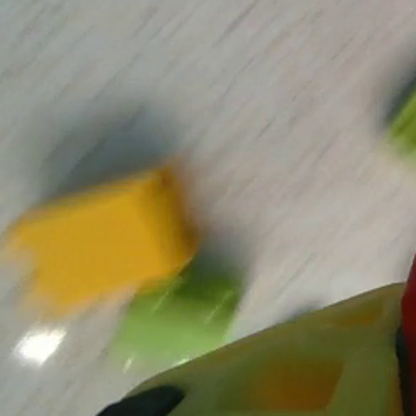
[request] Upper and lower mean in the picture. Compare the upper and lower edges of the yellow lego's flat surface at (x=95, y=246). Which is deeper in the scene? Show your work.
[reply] Normal (right, down, forward): x=-0.19, y=0.28, z=-0.94
Result: The lower edge.
